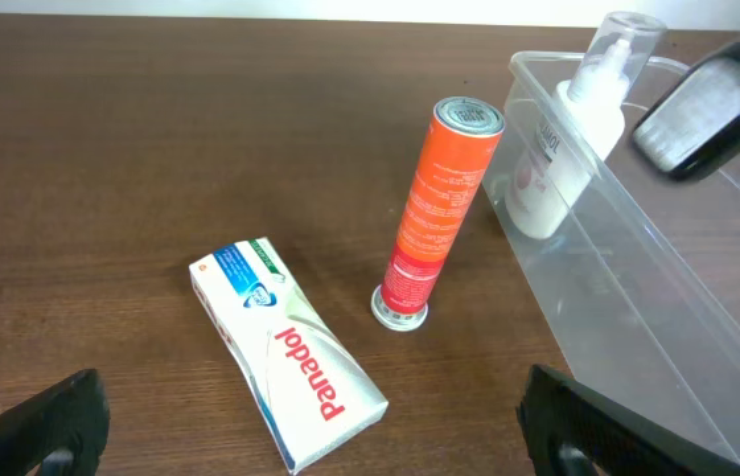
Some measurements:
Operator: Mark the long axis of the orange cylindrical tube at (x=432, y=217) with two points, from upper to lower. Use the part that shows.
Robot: (x=477, y=99) and (x=390, y=328)
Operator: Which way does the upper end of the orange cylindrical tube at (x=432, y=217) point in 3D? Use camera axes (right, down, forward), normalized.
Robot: x=0.15, y=-0.66, z=-0.73
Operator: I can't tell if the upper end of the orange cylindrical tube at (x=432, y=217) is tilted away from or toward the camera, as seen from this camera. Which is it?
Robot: toward
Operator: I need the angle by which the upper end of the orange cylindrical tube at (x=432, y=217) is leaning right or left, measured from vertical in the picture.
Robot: 21 degrees right
